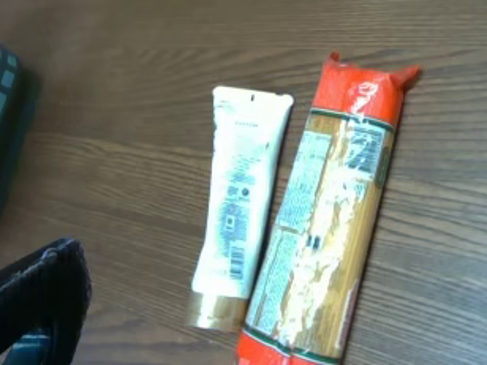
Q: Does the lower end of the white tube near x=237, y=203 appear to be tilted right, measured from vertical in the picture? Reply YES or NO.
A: NO
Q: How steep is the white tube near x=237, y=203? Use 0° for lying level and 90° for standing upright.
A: 1 degree
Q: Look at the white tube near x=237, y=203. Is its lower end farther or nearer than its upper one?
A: Nearer
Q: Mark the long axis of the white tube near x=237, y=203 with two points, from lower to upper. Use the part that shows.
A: x=218, y=329 and x=253, y=90
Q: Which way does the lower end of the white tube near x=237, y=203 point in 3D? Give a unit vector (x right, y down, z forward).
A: x=-0.13, y=0.97, z=-0.22
